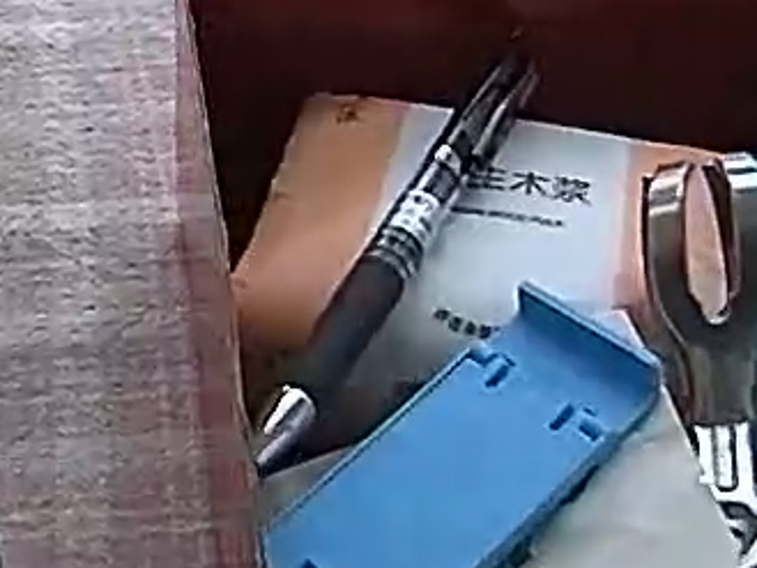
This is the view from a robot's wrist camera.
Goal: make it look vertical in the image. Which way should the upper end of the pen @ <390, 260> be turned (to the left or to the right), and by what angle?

turn it 33° left

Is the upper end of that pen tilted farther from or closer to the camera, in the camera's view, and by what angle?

43° farther

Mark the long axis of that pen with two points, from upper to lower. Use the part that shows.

<522, 49> and <250, 465>

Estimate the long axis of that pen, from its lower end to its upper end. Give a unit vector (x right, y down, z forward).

[0.42, -0.63, 0.65]

